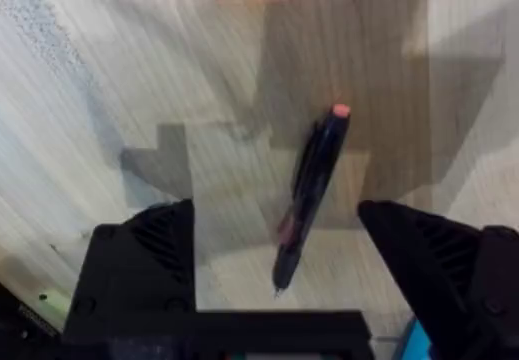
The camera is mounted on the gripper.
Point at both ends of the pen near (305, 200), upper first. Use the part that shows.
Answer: (335, 103) and (274, 295)
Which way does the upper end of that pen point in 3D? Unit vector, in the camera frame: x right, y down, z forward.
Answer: x=0.15, y=-0.78, z=-0.61
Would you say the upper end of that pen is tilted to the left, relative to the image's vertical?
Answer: no
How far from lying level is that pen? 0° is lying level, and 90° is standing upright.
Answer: 1 degree
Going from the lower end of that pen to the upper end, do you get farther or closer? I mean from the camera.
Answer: closer
